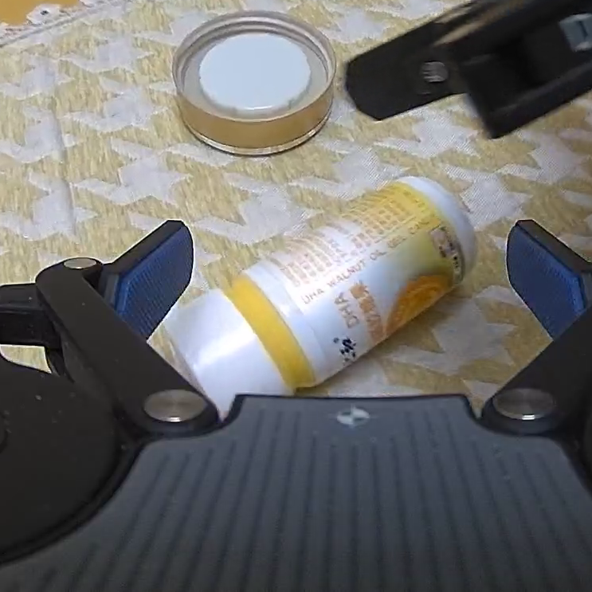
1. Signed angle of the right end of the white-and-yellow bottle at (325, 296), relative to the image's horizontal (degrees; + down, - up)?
-32
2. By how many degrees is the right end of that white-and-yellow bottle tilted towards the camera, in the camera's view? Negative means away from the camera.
-17
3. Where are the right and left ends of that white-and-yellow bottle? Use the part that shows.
(462, 207) and (184, 378)
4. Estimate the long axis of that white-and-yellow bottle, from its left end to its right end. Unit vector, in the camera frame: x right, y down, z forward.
x=0.83, y=-0.51, z=0.23
